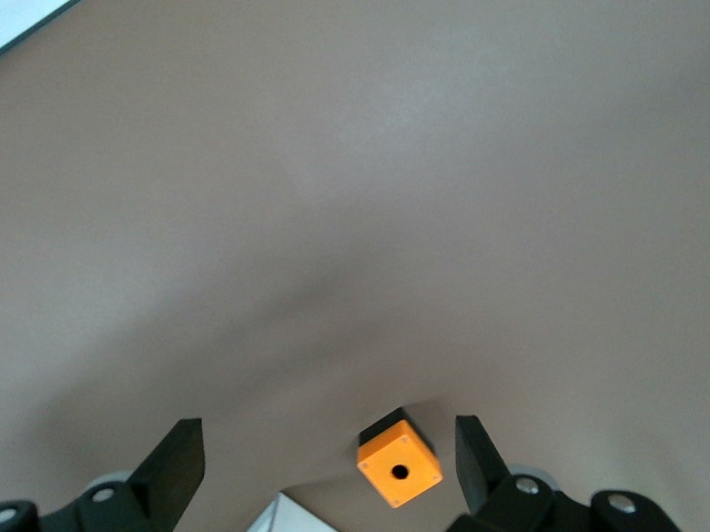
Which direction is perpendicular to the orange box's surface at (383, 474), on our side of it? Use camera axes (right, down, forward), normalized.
(-0.02, 0.19, -0.98)
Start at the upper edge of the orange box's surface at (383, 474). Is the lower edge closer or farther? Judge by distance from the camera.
Farther
